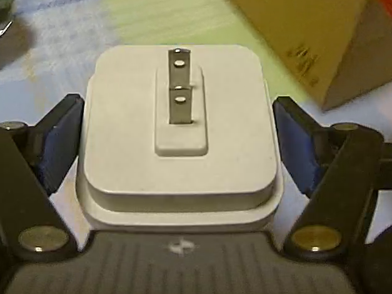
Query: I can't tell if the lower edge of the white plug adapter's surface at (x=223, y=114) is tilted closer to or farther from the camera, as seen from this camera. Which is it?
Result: Closer.
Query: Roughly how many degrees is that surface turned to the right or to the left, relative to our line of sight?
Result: 6° right.
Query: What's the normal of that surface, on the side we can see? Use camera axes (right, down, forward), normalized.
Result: x=0.05, y=-0.54, z=-0.84
